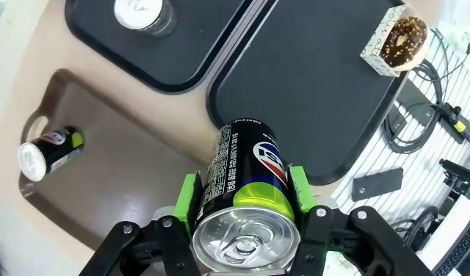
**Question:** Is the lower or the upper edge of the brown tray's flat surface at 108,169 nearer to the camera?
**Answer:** the upper edge

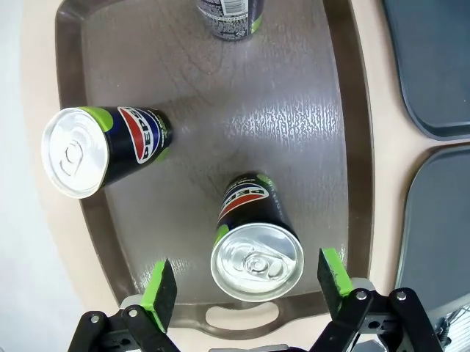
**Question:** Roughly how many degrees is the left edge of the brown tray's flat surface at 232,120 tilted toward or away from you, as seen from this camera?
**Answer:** 3° away from me

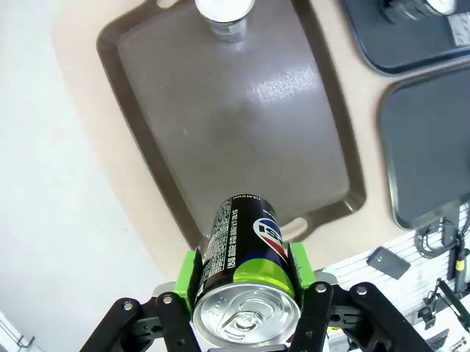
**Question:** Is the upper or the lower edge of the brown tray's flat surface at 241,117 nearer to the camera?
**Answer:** the upper edge

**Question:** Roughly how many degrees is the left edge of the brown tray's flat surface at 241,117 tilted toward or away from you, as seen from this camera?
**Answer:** 1° away from me

